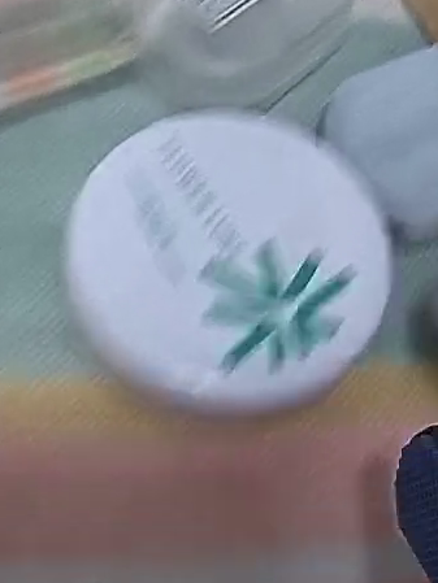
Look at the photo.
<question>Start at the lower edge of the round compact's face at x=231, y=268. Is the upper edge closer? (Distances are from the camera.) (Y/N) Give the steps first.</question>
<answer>Normal (right, down, forward): x=0.14, y=-0.42, z=-0.90
Result: N</answer>
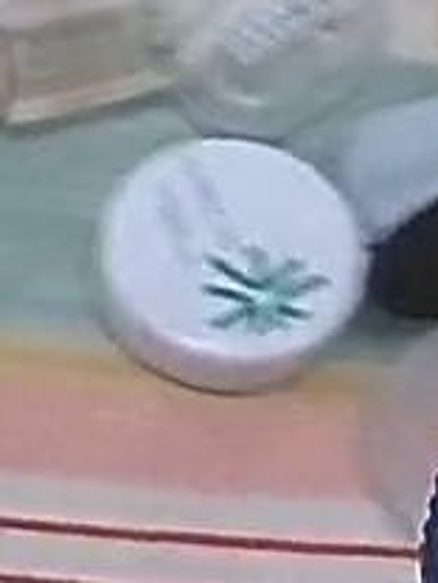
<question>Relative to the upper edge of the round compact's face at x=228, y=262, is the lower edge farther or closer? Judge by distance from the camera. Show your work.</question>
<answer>Normal (right, down, forward): x=0.16, y=-0.54, z=-0.83
Result: closer</answer>
